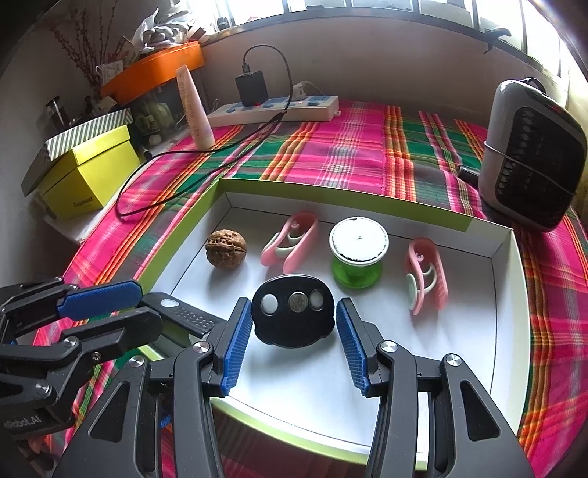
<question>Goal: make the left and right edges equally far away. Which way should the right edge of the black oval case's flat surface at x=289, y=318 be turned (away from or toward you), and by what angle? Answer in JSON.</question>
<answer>{"turn": "toward", "degrees": 1}</answer>
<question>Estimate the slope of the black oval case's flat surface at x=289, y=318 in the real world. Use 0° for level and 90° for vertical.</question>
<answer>36°</answer>
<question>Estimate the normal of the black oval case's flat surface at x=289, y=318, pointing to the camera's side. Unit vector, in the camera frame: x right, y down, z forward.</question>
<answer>[0.03, -0.10, -0.99]</answer>
